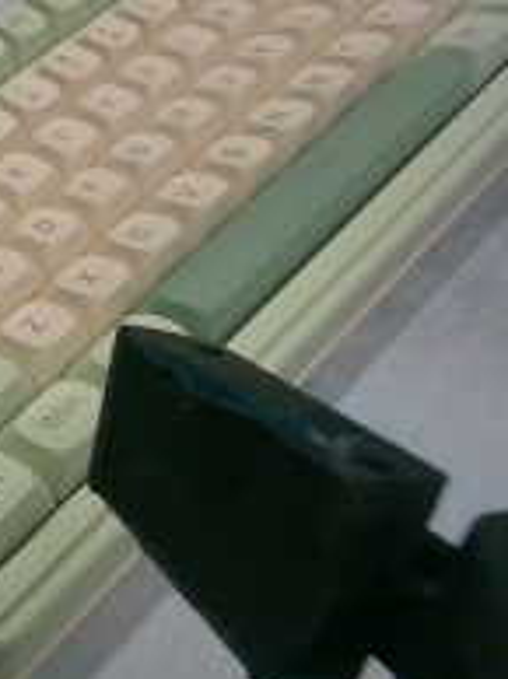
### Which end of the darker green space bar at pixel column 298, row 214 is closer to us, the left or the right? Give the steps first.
Ends: right column 467, row 61; left column 169, row 333
Axis, left to right (right, down, forward): [0.47, -0.54, 0.70]
Result: left

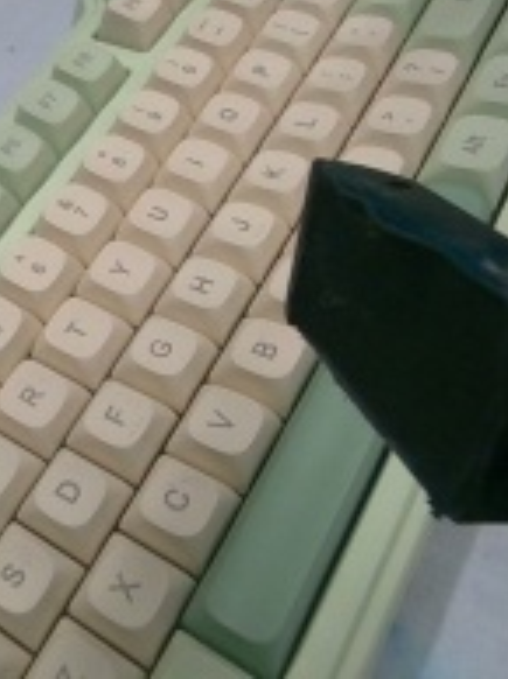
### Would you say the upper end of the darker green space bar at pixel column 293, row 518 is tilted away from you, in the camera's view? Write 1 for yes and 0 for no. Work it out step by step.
Ends: upper column 357, row 384; lower column 226, row 657
Axis, lower to upper (right, down, forward): [0.42, -0.77, 0.48]
Result: 1

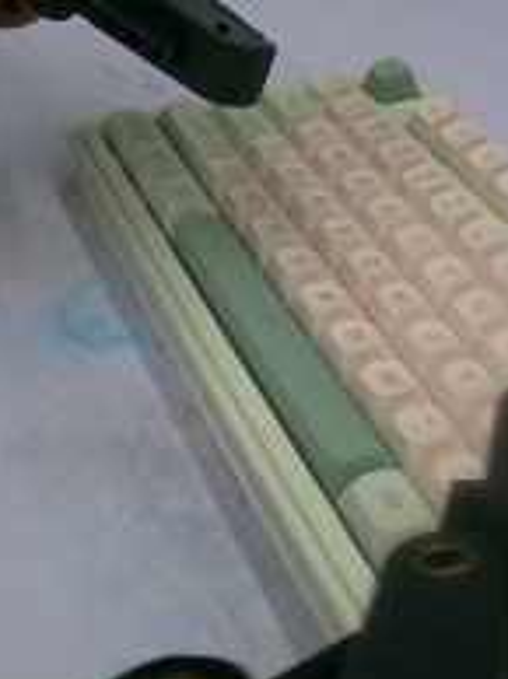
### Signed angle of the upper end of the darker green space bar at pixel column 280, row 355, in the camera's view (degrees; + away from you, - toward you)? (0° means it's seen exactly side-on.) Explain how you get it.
Ends: upper column 190, row 215; lower column 362, row 483
Axis, lower to upper (right, down, forward): [-0.35, -0.60, 0.72]
Result: 47

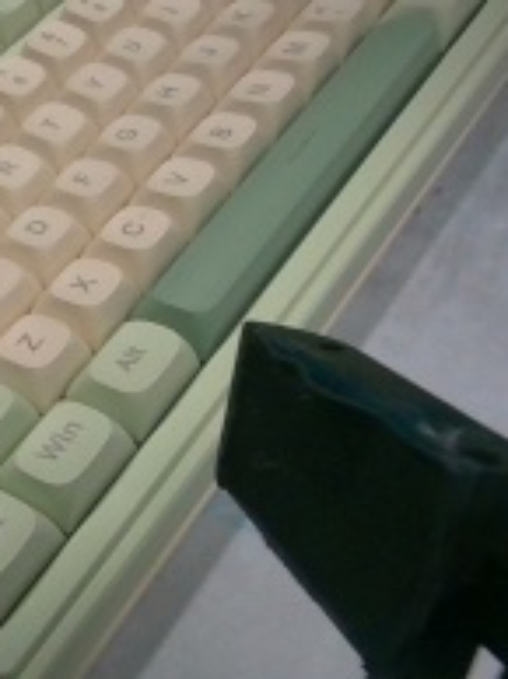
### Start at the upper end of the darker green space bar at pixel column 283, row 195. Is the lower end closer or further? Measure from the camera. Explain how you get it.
Ends: lower column 167, row 340; upper column 429, row 16
Axis, upper to lower (right, down, forward): [-0.44, 0.65, -0.62]
Result: closer

